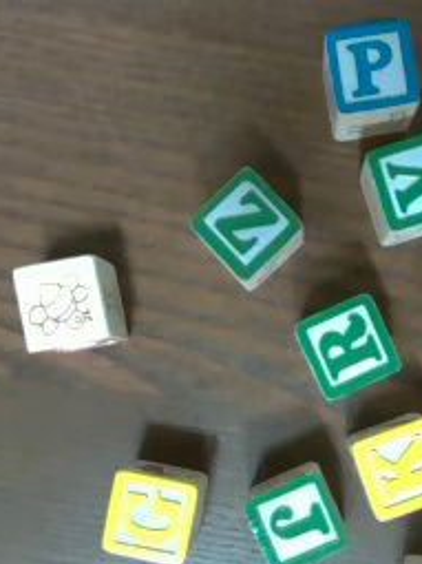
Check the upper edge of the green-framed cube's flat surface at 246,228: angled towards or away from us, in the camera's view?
away from us
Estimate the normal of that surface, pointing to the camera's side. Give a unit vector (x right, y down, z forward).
(-0.12, -0.13, -0.98)
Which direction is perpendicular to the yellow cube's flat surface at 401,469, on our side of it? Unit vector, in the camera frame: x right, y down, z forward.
(-0.12, -0.12, -0.99)
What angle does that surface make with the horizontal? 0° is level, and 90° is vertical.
1 degree
